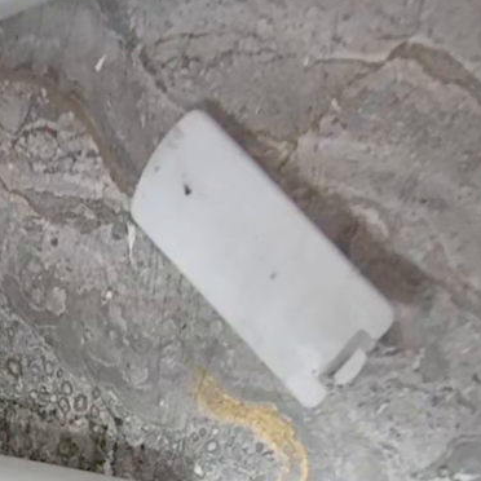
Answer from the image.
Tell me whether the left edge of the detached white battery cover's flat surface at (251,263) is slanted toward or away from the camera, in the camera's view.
Away
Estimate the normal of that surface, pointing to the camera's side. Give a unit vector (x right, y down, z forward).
x=-0.40, y=-0.05, z=-0.92
